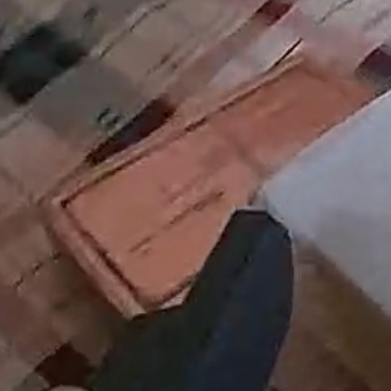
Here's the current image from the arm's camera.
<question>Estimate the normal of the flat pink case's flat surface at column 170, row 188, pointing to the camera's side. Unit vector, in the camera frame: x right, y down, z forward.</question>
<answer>(-0.16, -0.66, -0.73)</answer>
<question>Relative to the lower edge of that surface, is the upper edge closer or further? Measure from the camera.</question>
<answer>further</answer>
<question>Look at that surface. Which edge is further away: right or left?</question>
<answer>left</answer>
